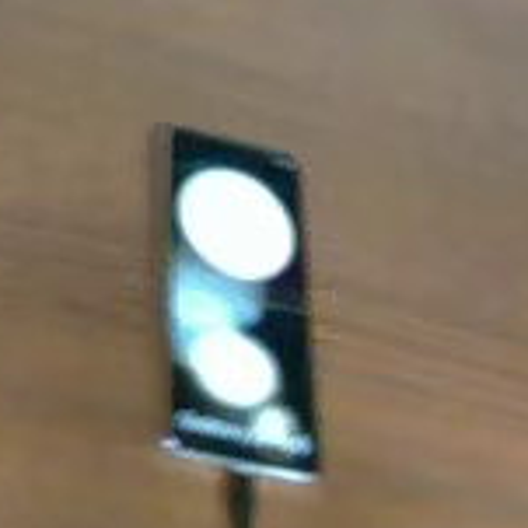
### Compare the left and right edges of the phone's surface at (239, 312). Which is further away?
right

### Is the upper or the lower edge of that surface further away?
upper

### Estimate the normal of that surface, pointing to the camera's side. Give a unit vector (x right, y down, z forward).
[0.51, -0.46, -0.73]

